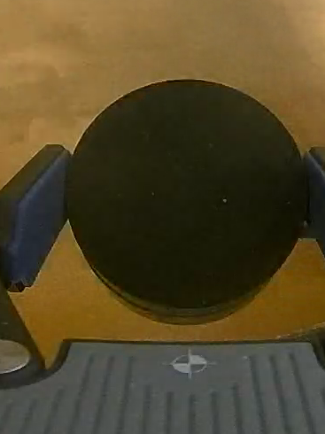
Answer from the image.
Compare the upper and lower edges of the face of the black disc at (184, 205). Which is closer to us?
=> the lower edge
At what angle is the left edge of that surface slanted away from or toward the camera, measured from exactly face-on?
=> toward the camera by 3°
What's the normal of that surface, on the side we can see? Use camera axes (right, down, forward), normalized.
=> x=0.02, y=-0.27, z=-0.96
